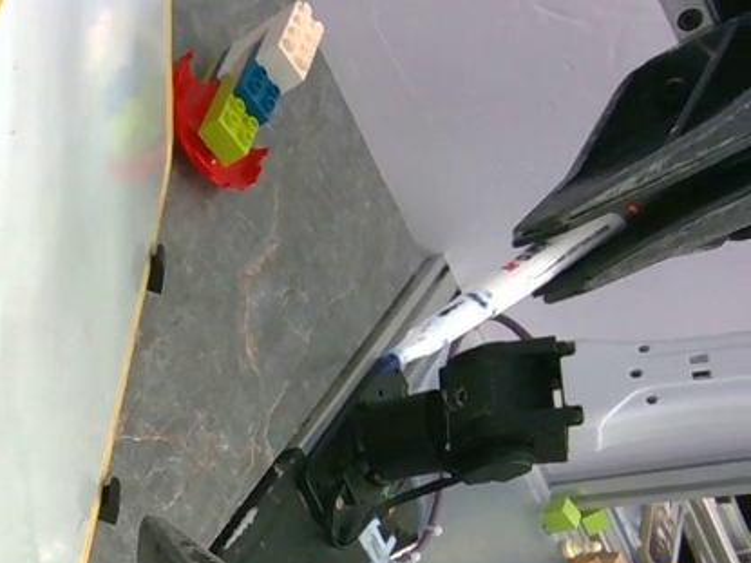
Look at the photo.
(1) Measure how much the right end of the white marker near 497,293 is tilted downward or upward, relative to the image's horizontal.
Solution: Up by 33°.
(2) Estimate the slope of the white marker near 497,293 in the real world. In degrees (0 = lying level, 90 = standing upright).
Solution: 33°.
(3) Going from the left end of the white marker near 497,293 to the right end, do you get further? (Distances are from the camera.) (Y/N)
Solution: Y
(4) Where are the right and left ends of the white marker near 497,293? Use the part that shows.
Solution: 618,214 and 394,361
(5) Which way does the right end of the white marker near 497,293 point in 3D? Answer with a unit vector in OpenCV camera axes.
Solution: x=0.71, y=-0.48, z=0.52
